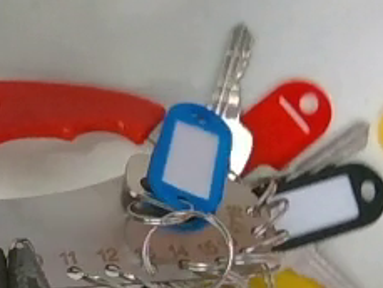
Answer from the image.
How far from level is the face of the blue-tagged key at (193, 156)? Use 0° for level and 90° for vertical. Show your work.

Normal (right, down, forward): [0.36, -0.65, -0.67]
Up: [0.11, -0.02, -0.99]
Result: 44 degrees

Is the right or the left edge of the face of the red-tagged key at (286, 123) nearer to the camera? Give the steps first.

Normal (right, down, forward): [0.13, -0.05, -0.99]
Result: left

